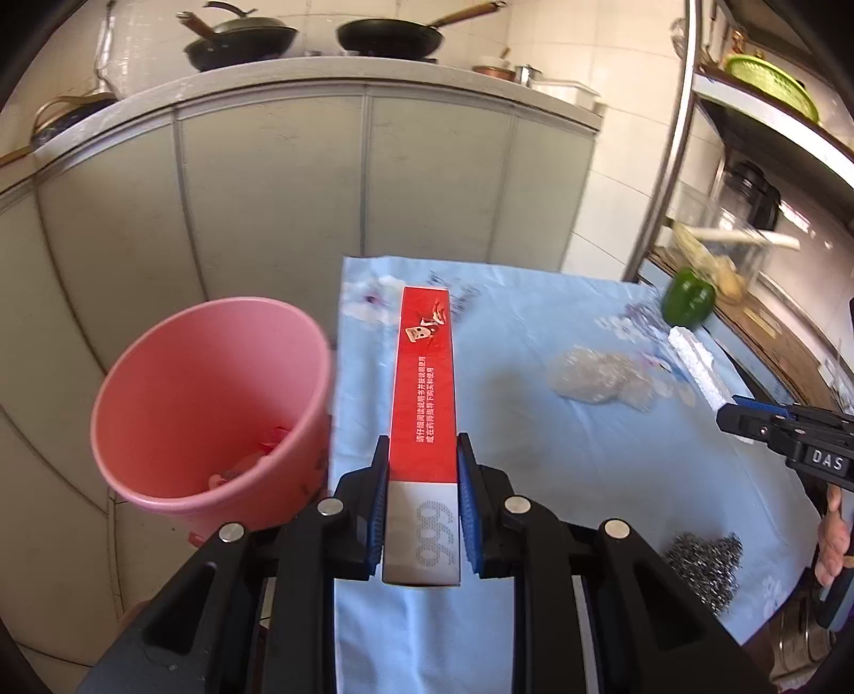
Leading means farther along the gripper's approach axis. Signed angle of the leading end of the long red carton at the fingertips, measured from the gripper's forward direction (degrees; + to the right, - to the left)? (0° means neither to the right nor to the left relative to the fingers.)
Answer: 1
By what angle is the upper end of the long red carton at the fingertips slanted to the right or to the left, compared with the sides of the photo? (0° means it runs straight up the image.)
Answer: 0°
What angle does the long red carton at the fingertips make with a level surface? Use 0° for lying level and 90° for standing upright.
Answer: 8°
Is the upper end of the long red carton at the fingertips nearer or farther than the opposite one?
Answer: farther
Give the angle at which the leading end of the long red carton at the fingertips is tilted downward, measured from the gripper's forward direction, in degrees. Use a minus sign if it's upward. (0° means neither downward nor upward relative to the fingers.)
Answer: -36
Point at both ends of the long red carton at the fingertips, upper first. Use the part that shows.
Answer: (424, 287) and (422, 585)
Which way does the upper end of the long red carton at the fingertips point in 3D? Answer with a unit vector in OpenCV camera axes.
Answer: (0.00, -0.76, 0.66)
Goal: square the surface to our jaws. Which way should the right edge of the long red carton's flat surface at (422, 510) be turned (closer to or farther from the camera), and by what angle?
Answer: turn it 3° closer to the camera
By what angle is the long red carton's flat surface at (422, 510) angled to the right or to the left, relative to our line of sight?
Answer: 3° right
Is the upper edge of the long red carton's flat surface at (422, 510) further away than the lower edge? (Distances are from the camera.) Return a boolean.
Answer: true
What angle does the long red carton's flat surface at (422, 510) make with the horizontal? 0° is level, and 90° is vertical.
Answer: 10°
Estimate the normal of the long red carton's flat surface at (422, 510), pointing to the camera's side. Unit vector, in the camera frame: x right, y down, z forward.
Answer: (0.07, -0.63, -0.78)
